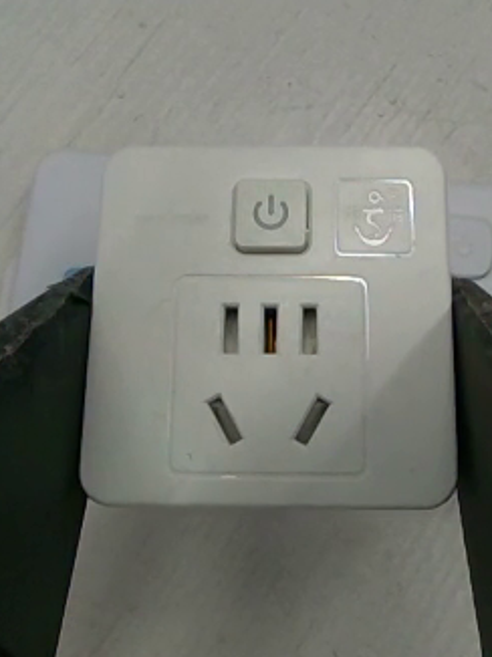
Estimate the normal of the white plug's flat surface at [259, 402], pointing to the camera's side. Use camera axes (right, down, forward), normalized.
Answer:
[-0.09, -0.11, -0.99]
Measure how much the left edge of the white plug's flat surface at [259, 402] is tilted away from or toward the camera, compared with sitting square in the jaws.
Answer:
away from the camera by 1°
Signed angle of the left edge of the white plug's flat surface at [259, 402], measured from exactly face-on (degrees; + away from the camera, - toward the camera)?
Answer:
4
